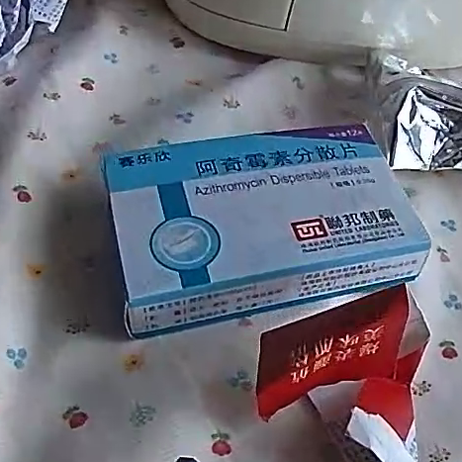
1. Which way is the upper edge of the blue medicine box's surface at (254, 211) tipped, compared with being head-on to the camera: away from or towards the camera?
Away
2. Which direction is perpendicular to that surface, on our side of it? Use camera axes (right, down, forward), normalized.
(0.07, -0.65, -0.75)
